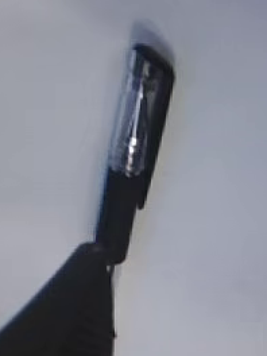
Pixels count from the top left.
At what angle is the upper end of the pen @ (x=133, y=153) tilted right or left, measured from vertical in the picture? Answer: right by 14°
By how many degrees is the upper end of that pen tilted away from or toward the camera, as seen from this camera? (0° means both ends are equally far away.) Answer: toward the camera by 23°
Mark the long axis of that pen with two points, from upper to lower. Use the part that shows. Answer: (x=159, y=46) and (x=106, y=262)
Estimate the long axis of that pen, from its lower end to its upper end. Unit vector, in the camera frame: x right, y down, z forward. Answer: [0.21, -0.88, -0.42]
